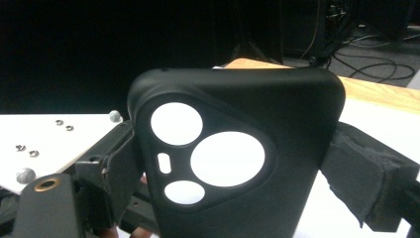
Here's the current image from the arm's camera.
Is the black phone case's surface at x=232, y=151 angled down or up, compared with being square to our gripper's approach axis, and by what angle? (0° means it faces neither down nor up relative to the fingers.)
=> down by 7 degrees
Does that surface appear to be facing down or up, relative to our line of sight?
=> down
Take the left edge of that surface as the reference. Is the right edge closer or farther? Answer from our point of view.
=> farther
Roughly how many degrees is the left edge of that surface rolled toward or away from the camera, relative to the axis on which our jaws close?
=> toward by 4 degrees
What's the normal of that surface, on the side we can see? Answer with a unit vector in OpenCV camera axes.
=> (0.07, 0.41, -0.91)
